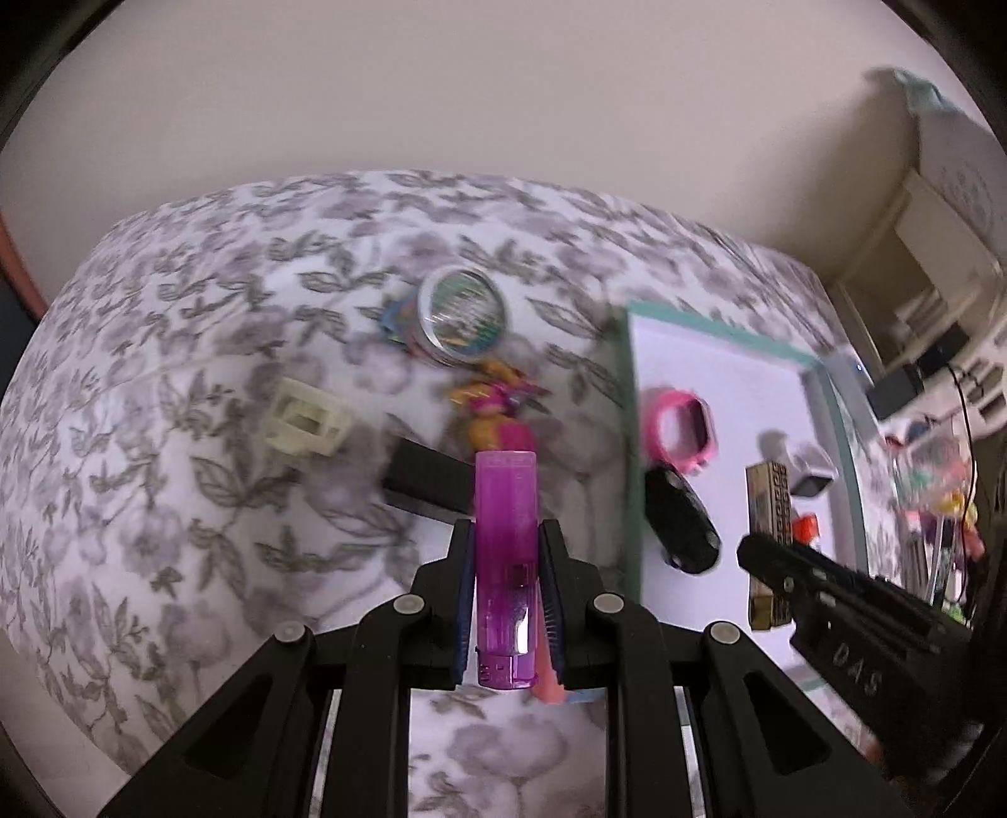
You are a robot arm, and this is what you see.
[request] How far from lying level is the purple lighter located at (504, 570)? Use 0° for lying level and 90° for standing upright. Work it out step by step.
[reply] Ends: upper (502, 451); lower (506, 689)
Axis, lower to upper (right, down, forward): [-0.02, -0.97, 0.25]
Up: [0.10, -0.49, -0.87]
Result: 15°
